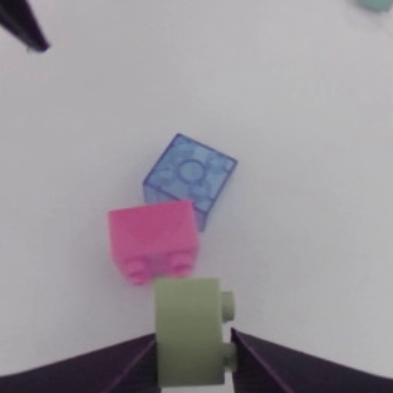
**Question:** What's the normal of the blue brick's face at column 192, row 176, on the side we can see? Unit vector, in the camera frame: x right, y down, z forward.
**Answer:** (0.07, -0.45, -0.89)

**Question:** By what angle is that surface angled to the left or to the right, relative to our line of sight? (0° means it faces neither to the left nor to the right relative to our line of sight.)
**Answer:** 4 deg to the right.

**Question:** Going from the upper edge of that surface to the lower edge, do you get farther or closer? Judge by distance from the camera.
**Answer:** Closer.

